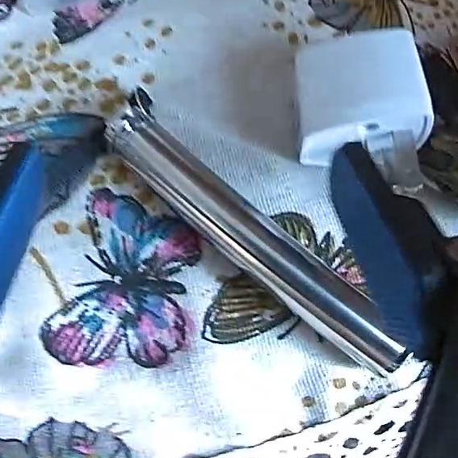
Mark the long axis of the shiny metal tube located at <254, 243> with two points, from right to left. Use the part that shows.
<402, 362> and <113, 113>

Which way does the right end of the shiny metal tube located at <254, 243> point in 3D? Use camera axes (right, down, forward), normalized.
[0.73, 0.67, -0.12]

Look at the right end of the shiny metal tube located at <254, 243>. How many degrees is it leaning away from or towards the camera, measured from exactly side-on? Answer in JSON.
{"direction": "towards", "degrees": 4}

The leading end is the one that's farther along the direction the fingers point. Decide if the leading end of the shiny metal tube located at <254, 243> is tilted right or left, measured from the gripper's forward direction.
left

